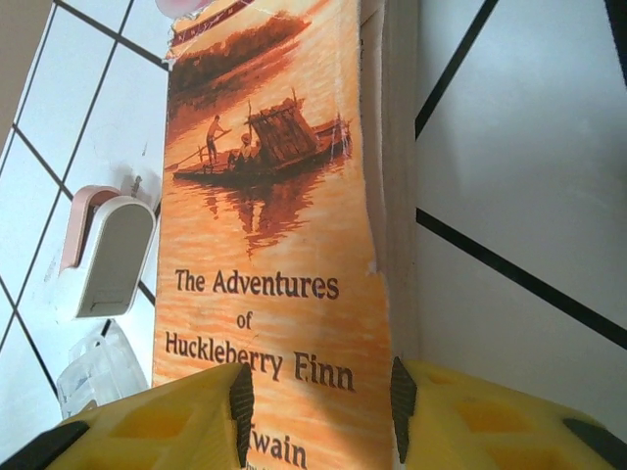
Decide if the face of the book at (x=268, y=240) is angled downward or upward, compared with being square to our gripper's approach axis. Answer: upward
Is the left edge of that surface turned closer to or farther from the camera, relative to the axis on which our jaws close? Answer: farther from the camera
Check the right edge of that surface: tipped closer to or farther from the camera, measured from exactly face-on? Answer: closer to the camera
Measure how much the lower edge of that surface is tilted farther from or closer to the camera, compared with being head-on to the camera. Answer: closer to the camera by 5°
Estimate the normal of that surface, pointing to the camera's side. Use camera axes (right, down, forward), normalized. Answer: [-0.55, -0.08, -0.83]
